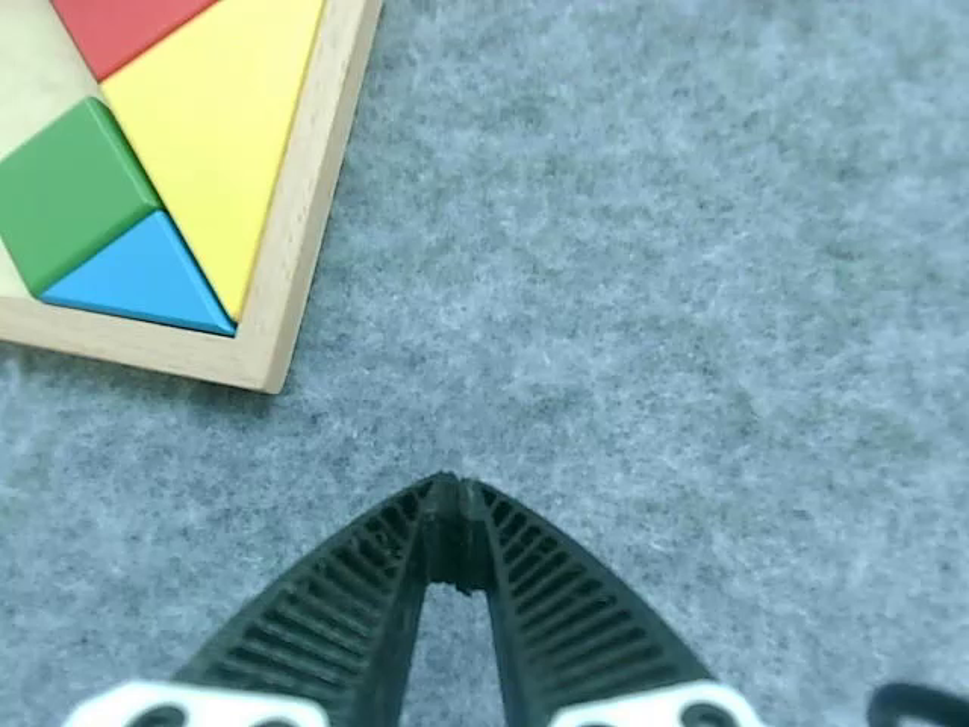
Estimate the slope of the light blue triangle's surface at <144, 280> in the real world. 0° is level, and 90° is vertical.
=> 1 degree.
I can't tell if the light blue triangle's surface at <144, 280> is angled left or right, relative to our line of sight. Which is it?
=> Left.
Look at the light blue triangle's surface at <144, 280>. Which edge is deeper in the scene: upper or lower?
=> Upper.
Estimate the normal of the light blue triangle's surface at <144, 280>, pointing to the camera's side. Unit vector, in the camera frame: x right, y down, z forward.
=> x=-0.17, y=-0.17, z=-0.97
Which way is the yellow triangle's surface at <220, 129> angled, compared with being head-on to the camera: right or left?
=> Left.
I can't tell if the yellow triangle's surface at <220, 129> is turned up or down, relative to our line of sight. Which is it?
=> Up.
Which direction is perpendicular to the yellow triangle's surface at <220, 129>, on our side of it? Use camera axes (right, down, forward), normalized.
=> x=-0.15, y=-0.17, z=-0.97
